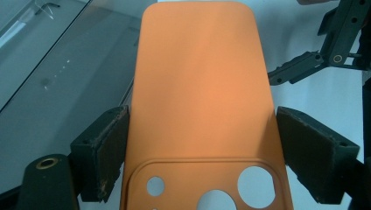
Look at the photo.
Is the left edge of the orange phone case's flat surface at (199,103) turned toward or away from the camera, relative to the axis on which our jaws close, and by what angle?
1° toward

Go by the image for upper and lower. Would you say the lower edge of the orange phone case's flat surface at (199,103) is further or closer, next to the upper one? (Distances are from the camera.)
Closer

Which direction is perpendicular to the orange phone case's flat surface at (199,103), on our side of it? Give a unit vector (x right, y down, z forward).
x=0.01, y=-0.40, z=-0.92

